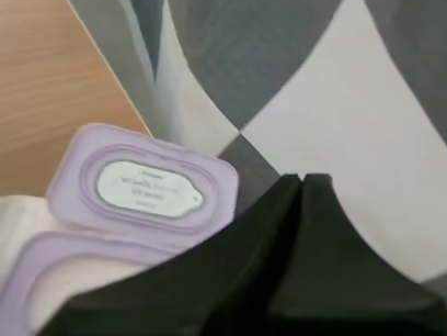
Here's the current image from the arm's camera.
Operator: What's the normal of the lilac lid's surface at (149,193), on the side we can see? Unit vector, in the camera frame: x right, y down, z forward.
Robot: x=0.39, y=-0.55, z=-0.74
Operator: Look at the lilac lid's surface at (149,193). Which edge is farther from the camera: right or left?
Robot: the right edge
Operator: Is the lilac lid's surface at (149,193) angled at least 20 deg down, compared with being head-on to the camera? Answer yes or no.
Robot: no
